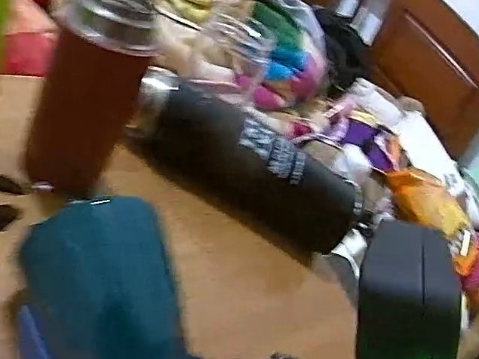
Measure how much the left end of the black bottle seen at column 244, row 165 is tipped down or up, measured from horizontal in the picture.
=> up by 33 deg
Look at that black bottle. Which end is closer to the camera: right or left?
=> left
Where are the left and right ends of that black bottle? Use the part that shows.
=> column 132, row 99 and column 348, row 238
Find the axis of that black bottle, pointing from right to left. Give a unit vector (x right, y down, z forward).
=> [-0.84, -0.49, -0.23]
